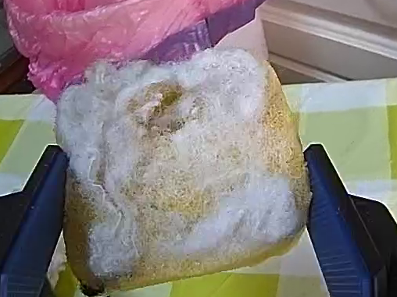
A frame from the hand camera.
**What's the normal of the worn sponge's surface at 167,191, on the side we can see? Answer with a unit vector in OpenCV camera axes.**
(-0.08, -0.16, -0.98)

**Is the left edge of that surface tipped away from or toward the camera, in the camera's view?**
away from the camera

